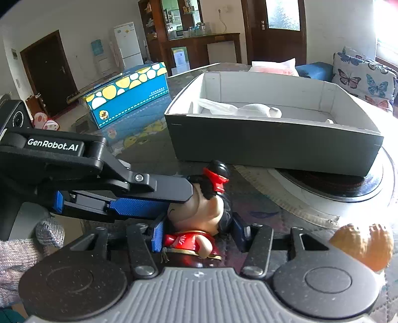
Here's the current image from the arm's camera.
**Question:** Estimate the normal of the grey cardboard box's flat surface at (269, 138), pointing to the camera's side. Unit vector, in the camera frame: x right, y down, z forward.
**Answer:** [-0.24, 0.71, -0.67]

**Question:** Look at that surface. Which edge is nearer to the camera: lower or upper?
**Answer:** The upper edge.

